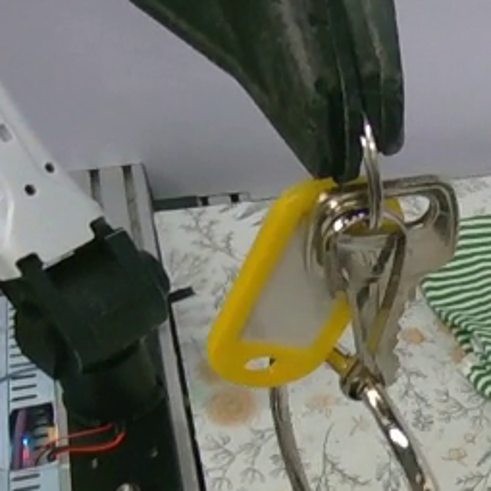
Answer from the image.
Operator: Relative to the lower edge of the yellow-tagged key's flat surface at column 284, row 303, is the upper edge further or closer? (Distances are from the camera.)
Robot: closer
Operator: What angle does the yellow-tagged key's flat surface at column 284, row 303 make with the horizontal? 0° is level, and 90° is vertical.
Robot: 87°
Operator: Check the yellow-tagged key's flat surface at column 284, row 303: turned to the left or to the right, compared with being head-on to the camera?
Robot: to the right
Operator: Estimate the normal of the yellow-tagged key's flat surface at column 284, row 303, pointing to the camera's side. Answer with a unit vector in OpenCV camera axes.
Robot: (0.11, 0.56, -0.82)
